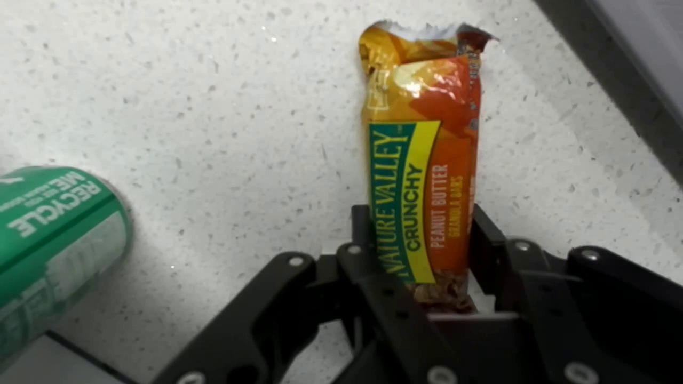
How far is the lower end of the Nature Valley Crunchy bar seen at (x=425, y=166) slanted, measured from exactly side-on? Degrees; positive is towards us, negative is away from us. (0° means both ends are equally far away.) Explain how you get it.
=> Ends: lower (x=427, y=310); upper (x=422, y=16)
Axis, upper to lower (right, down, forward): x=0.09, y=0.92, z=0.37
Result: -21
